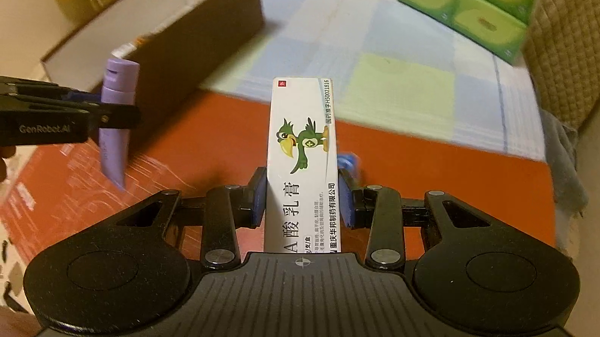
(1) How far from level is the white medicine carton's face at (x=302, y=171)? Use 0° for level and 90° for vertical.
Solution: 10°
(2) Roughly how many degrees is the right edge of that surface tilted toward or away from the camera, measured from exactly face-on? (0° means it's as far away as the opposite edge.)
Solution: 2° toward
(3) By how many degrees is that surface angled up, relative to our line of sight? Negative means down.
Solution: 19
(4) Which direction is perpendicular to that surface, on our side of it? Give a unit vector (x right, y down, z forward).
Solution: (-0.03, -0.33, -0.94)
